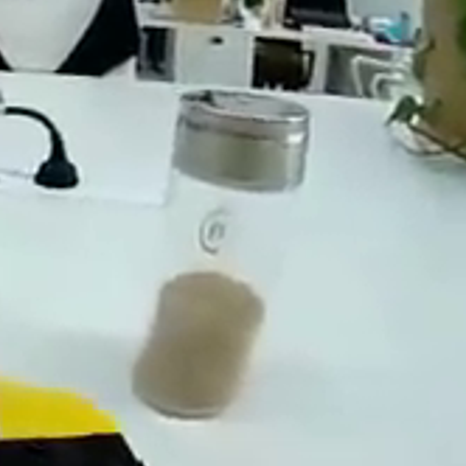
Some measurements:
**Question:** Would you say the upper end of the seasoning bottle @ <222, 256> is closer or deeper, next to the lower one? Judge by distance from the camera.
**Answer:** Closer.

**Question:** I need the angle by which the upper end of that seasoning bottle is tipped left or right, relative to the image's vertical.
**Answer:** 13° right.

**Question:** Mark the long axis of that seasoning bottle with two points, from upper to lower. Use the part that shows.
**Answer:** <248, 92> and <175, 415>

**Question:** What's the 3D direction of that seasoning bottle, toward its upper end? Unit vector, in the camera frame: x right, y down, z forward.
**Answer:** [0.19, -0.93, -0.32]

